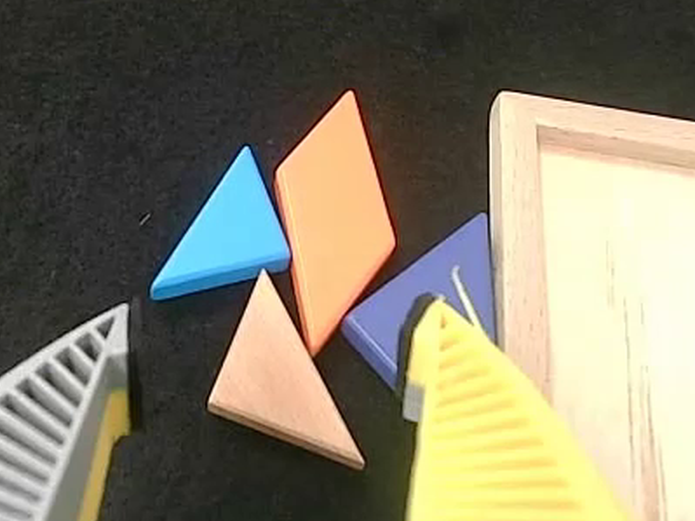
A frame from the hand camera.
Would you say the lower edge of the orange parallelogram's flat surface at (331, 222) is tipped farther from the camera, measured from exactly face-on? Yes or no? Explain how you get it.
Normal (right, down, forward): (0.21, -0.41, -0.89)
Result: No
